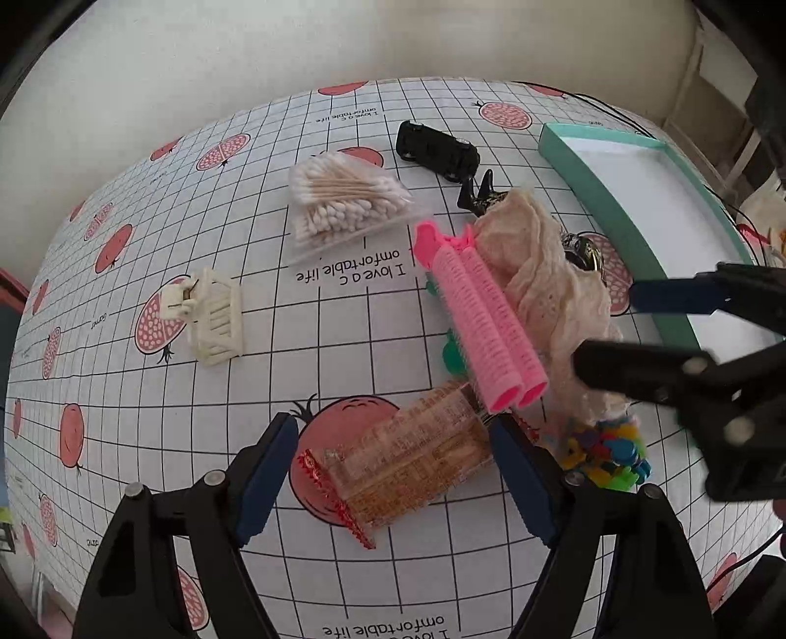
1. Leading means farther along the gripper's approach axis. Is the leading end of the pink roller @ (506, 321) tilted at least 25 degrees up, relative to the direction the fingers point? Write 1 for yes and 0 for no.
1
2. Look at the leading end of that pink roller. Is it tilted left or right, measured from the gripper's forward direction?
left
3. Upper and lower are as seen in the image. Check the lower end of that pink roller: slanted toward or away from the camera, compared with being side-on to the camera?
toward the camera
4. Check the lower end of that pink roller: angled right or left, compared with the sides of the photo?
right
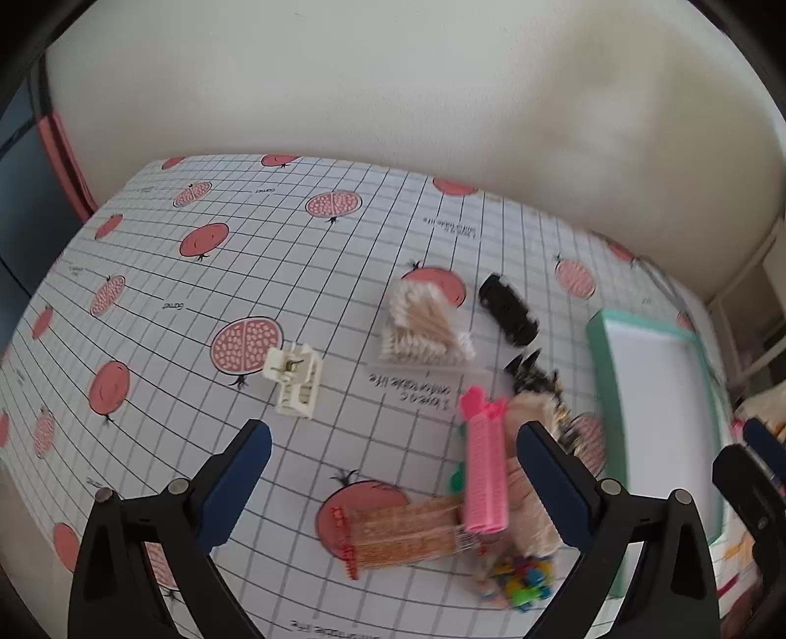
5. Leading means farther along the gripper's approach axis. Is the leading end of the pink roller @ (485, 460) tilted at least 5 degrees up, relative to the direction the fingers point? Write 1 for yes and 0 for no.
1
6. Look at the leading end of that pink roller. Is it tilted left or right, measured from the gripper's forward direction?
right
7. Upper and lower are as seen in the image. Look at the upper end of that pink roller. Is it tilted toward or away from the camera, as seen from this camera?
away from the camera
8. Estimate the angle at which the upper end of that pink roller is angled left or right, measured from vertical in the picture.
1 degree left
